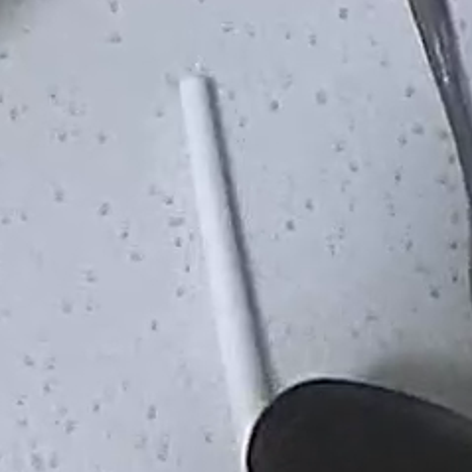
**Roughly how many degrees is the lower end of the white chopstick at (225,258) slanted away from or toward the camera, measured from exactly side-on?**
Toward the camera by 28 deg

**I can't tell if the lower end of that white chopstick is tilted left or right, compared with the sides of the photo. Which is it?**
Right

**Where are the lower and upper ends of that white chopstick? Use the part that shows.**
(260,442) and (194,72)

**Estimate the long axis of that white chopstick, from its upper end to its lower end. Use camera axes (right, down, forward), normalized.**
[0.16, 0.87, -0.47]

